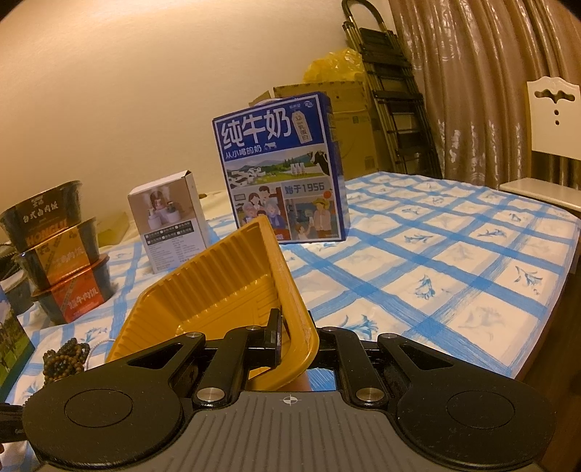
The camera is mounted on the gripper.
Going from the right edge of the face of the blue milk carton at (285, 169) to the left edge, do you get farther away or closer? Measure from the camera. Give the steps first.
Normal (right, down, forward): [-0.31, 0.37, -0.88]
Result: Farther away
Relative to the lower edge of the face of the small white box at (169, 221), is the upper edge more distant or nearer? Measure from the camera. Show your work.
Normal (right, down, forward): [0.22, 0.27, -0.94]
Result: Nearer
